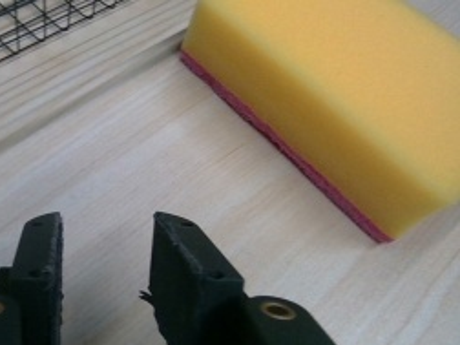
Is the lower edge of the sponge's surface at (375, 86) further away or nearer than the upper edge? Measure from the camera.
nearer
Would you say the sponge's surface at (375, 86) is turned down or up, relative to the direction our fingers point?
up
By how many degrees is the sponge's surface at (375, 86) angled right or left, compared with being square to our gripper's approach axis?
right by 4 degrees
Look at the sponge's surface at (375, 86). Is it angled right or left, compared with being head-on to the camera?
right
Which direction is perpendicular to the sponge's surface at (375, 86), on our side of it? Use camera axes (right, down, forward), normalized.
(0.37, -0.51, -0.78)
